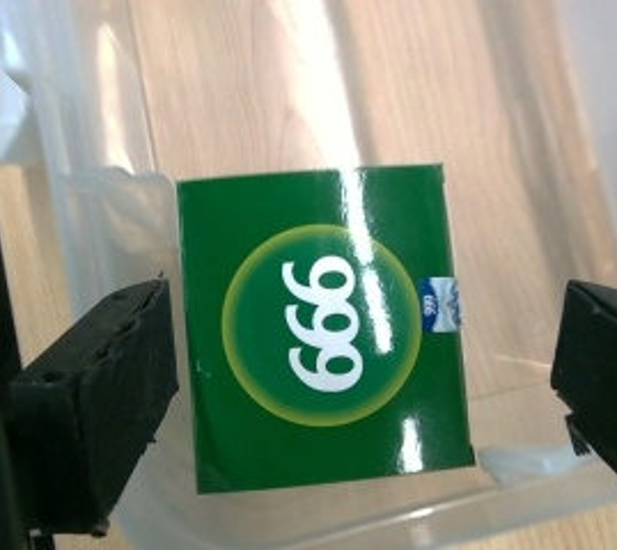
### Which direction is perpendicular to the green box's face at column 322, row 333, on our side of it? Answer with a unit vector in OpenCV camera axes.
(0.02, -0.08, -1.00)

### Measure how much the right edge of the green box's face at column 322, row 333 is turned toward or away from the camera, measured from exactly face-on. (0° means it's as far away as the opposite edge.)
Away by 2 degrees.

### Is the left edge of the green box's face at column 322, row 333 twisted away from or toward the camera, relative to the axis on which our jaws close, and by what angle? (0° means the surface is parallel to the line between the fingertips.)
Toward by 2 degrees.

